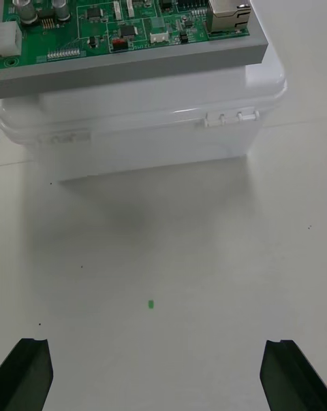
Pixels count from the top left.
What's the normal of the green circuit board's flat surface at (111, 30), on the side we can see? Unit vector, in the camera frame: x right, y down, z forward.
(-0.01, -0.38, -0.93)
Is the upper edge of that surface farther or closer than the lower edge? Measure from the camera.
farther
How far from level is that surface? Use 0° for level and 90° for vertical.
1°
